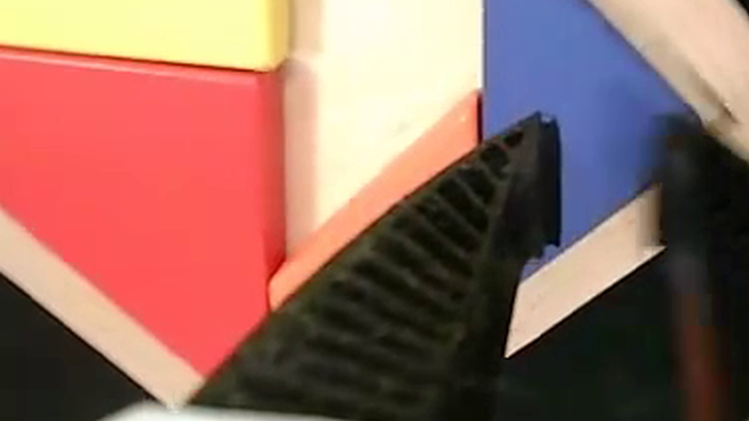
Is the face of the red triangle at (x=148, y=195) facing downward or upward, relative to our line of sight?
down
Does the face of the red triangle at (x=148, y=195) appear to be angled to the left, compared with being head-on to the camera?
yes
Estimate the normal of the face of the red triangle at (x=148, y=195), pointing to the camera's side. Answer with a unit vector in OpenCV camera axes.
x=-0.23, y=0.51, z=-0.83
